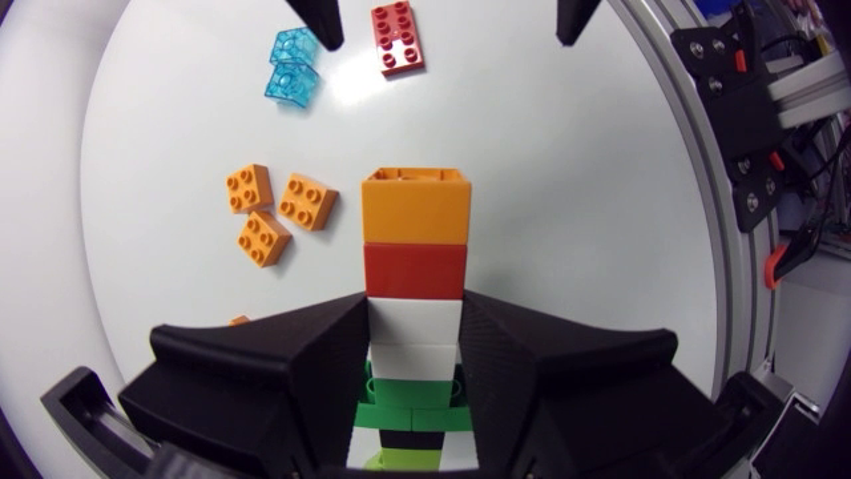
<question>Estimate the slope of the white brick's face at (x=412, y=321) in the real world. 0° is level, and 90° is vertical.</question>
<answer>17 degrees</answer>
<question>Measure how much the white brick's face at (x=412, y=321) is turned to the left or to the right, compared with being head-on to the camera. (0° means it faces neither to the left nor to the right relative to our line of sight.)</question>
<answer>to the left by 3 degrees</answer>
